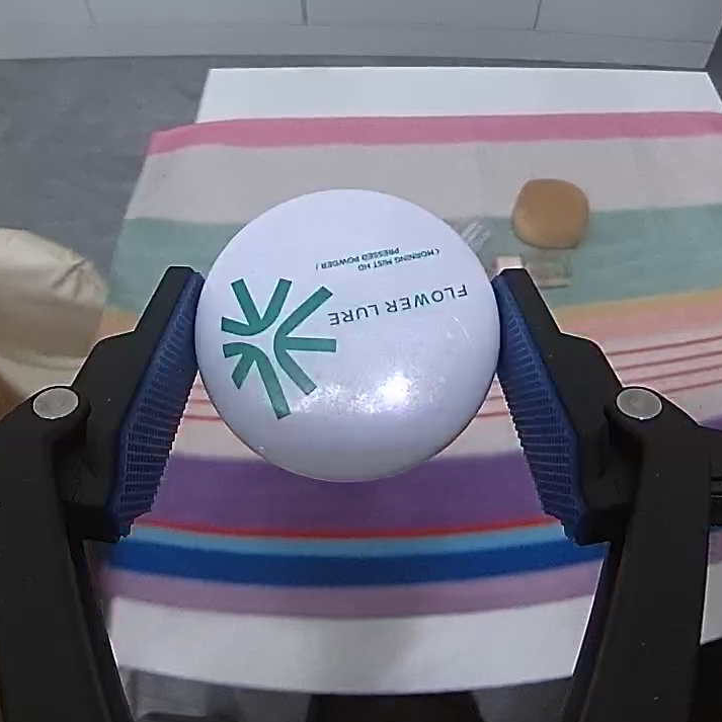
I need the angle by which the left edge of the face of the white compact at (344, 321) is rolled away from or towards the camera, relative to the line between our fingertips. away by 2 deg
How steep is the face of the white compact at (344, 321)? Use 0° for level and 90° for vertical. 7 deg
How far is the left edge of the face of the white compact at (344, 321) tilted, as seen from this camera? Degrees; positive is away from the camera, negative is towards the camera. 1
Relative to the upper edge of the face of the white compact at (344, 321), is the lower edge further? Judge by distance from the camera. nope
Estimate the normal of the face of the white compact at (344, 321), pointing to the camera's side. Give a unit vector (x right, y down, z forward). [0.00, -0.21, -0.98]
